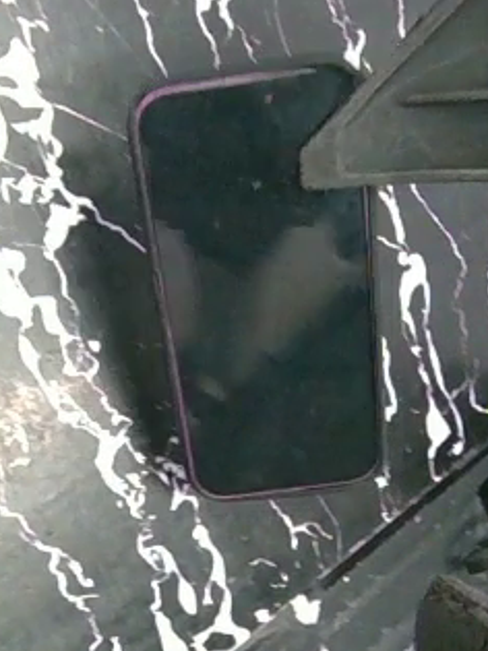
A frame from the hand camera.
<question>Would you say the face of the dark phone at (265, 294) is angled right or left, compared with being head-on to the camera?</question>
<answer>Right</answer>
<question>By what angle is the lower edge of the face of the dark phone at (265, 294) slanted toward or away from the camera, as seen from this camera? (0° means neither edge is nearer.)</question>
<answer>19° away from the camera</answer>
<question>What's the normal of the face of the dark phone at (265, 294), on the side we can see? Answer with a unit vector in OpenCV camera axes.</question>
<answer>(0.16, 0.34, -0.93)</answer>
